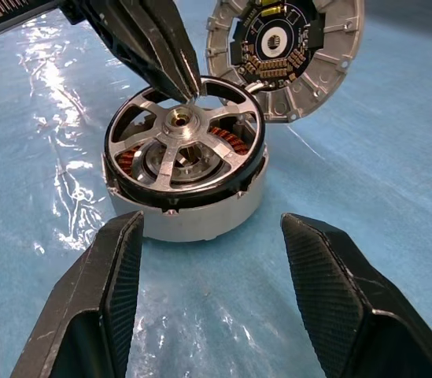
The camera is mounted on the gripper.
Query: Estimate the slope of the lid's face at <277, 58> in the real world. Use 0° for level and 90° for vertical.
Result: 72°
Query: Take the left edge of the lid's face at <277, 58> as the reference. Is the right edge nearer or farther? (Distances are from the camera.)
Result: nearer
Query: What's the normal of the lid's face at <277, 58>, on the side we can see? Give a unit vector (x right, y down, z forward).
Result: (-0.62, 0.28, -0.74)
